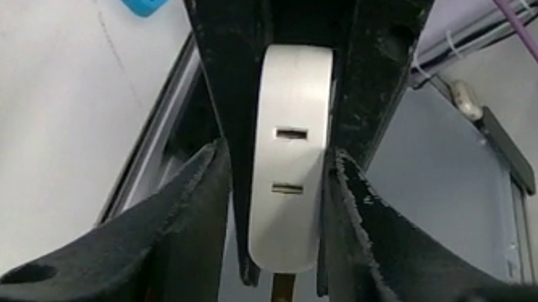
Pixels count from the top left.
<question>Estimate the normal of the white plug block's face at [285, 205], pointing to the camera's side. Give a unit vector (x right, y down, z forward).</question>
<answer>(-0.10, 0.26, -0.96)</answer>
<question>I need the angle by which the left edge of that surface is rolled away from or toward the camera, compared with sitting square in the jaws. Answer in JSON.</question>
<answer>{"direction": "away", "degrees": 2}</answer>
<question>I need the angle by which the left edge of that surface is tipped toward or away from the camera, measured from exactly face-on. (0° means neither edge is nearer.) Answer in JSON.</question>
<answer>{"direction": "away", "degrees": 5}</answer>
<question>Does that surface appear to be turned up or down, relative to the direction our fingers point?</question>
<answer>up</answer>
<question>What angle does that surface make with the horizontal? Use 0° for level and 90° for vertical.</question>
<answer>65 degrees</answer>
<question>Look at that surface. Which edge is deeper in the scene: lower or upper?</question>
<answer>lower</answer>
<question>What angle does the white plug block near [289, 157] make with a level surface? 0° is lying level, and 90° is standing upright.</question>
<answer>34 degrees</answer>
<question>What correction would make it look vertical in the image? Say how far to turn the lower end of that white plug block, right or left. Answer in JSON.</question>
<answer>{"turn": "right", "degrees": 4}</answer>
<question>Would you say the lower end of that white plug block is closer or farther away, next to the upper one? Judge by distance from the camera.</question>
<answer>farther away</answer>
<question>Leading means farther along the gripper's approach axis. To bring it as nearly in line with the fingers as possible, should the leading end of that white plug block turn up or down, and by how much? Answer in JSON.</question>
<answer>{"turn": "down", "degrees": 45}</answer>
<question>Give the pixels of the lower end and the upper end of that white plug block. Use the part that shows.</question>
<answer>[280, 272] and [298, 45]</answer>
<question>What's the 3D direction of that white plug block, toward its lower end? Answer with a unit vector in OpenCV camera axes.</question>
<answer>(-0.07, 0.98, 0.20)</answer>
